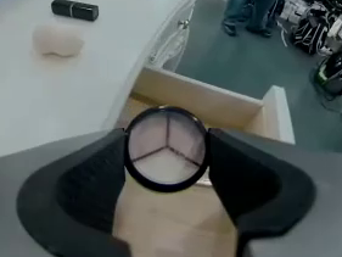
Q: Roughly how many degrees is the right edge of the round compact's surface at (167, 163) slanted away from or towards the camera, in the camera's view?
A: 0°.
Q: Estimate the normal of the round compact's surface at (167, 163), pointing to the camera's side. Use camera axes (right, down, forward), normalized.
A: x=0.02, y=-0.02, z=-1.00
